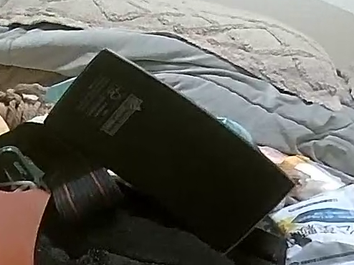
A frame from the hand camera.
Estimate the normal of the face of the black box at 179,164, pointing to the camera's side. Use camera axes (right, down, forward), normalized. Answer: (-0.17, -0.17, -0.97)
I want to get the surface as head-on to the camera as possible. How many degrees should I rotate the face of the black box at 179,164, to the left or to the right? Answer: Turn it right by 10°.
